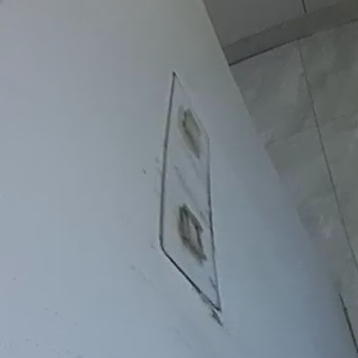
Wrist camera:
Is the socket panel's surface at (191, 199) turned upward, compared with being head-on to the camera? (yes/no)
Yes.

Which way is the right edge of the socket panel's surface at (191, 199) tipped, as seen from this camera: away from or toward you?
Away from me.

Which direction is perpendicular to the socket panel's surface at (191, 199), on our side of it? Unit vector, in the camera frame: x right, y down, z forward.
[0.87, -0.38, -0.32]

